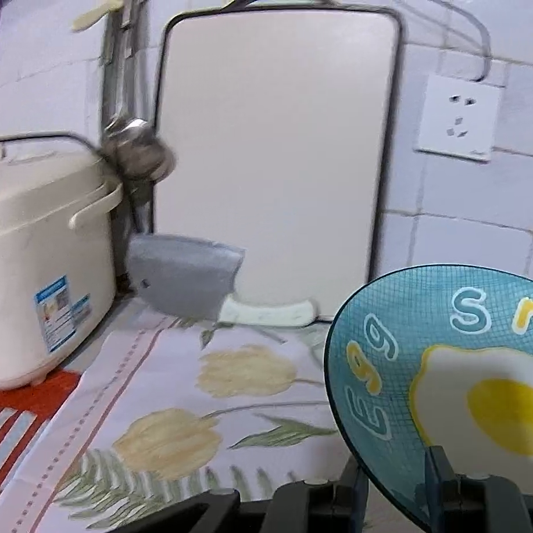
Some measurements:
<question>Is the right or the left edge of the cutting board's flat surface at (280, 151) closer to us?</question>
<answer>right</answer>
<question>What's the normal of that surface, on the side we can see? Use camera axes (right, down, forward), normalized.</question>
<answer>[-0.26, 0.24, -0.93]</answer>
